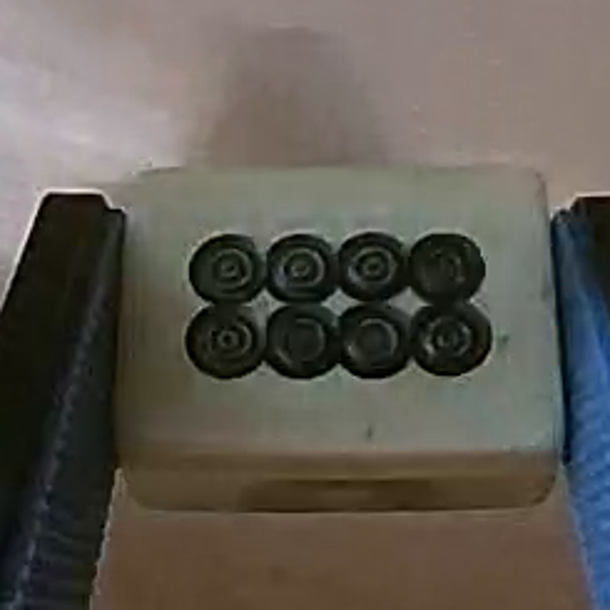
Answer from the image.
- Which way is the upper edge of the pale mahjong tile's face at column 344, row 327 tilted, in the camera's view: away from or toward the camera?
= away
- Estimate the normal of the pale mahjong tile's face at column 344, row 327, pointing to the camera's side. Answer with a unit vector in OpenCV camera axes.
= x=-0.01, y=-0.37, z=-0.93
